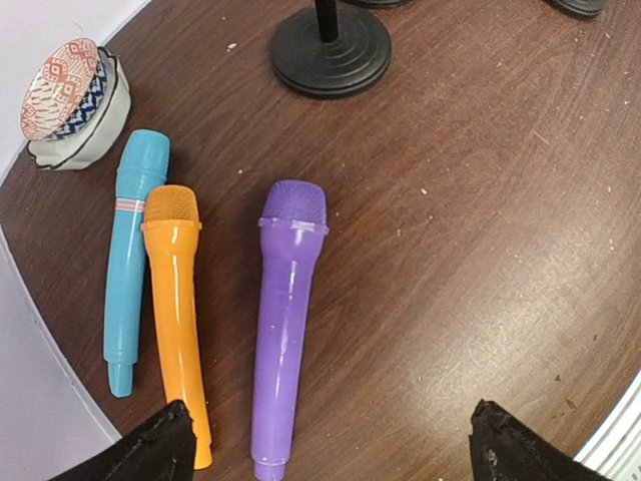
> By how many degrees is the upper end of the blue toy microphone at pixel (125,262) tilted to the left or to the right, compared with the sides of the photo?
to the right by 6 degrees
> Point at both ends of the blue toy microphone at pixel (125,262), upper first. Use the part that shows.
(148,130) and (121,397)
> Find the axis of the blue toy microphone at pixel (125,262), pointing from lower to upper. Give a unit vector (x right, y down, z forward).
x=0.15, y=-0.99, z=0.03
